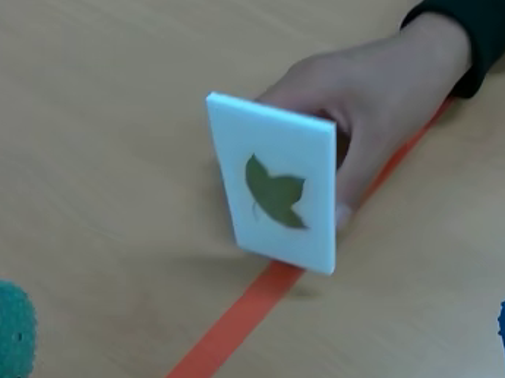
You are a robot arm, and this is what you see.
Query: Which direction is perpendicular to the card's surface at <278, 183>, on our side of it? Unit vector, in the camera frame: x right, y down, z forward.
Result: x=-0.47, y=0.59, z=-0.66
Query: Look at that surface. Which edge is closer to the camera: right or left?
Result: the right edge
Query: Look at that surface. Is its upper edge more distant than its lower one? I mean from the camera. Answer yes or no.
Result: no
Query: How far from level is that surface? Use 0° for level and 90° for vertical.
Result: 78 degrees
